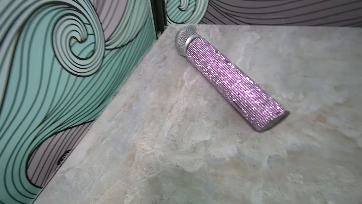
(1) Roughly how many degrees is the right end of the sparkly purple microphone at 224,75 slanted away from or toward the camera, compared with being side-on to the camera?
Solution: 37 degrees toward
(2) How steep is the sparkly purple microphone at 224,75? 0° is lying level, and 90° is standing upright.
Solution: 3 degrees
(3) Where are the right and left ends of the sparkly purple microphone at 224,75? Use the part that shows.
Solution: 275,124 and 178,31
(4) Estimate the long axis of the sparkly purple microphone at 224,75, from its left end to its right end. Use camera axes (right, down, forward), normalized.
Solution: (0.48, 0.66, -0.58)
